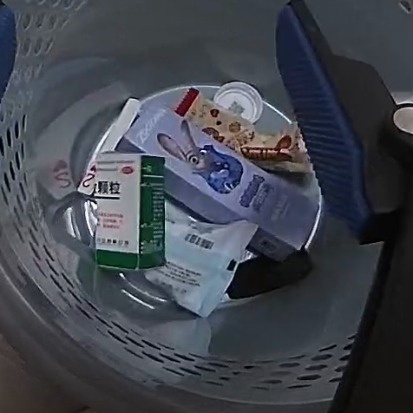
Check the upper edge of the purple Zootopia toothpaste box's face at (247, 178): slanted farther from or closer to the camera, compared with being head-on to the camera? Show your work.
Normal (right, down, forward): (0.32, -0.29, -0.90)
Result: Farther

